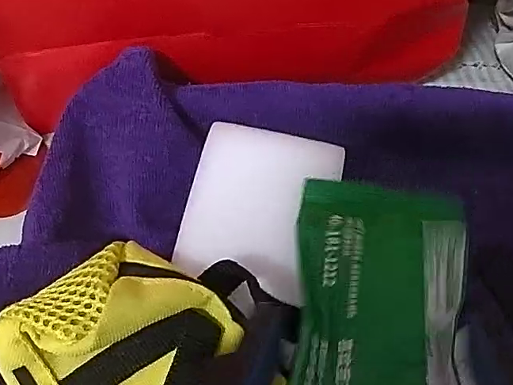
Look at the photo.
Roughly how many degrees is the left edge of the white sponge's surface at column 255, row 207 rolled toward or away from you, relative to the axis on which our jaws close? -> toward by 16°
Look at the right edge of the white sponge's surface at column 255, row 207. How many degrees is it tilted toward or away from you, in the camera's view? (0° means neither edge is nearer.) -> away by 5°
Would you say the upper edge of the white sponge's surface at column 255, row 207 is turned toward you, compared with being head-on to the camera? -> no
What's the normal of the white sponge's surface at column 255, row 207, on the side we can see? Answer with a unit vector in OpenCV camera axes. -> (0.09, -0.50, -0.86)
